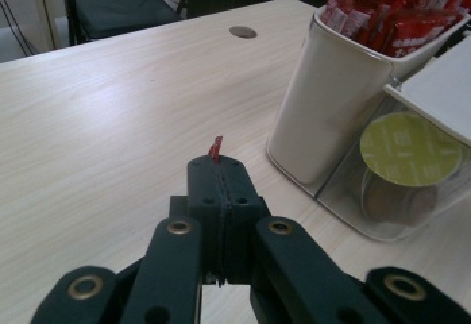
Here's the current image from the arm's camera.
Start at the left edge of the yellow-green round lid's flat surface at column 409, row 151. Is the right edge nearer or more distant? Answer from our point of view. Nearer
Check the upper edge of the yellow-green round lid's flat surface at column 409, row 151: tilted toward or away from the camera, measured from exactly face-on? Toward
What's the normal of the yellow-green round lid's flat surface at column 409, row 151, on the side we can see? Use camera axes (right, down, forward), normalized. x=-0.60, y=0.48, z=-0.64
